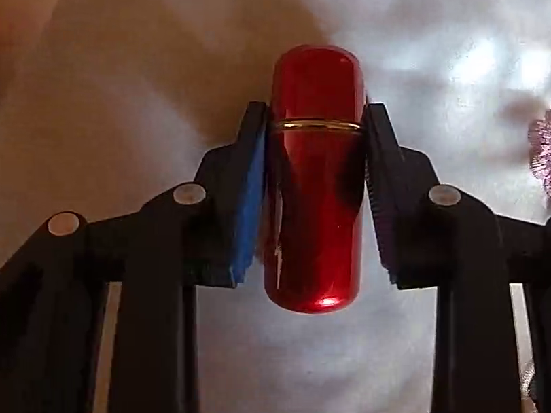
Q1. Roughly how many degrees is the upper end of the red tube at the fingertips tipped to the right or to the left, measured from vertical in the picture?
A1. right by 4°

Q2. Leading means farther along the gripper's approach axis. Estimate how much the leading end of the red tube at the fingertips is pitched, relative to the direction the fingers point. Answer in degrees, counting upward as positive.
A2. 49

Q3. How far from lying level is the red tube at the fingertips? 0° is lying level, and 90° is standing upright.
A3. 3°

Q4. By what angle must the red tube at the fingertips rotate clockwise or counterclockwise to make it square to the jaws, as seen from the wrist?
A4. turn it CCW by 5°

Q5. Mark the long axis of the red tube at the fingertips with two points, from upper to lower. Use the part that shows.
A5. [323, 46] and [305, 312]

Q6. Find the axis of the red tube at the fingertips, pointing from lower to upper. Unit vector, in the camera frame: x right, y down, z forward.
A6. (0.09, -1.00, -0.03)

